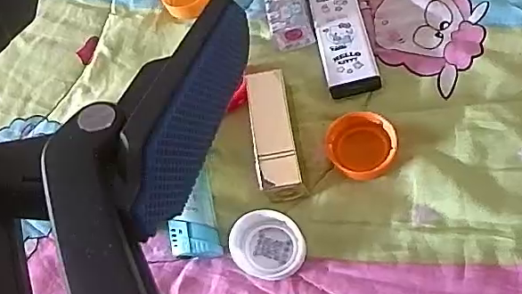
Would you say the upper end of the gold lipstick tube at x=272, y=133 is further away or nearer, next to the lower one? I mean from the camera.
Further away.
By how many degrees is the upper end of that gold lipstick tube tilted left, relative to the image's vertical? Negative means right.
7
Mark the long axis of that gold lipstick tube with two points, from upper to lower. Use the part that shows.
x=264, y=69 and x=281, y=198
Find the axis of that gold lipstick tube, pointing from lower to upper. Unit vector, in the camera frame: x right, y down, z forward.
(-0.08, -0.91, 0.40)
